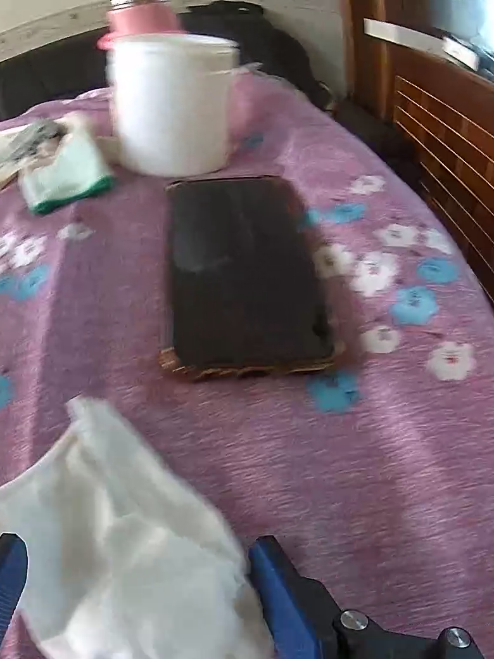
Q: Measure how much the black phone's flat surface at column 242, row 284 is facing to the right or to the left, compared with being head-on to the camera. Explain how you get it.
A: Normal (right, down, forward): (0.00, -0.65, -0.76)
Result: left by 1°
